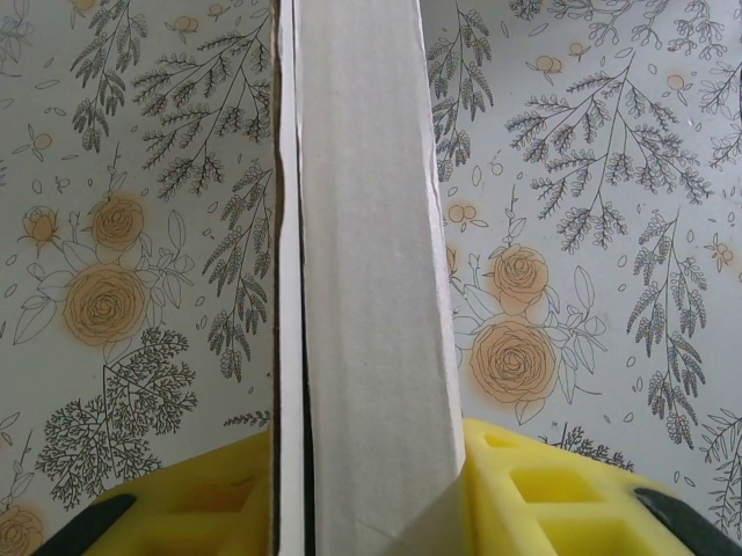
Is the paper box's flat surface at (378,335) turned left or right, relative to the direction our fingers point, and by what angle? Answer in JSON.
{"direction": "right", "degrees": 6}

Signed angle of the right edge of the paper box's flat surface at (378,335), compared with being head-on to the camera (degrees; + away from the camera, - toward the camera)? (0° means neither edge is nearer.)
4

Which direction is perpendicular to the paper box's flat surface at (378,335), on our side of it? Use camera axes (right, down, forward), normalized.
(0.06, -0.21, -0.98)

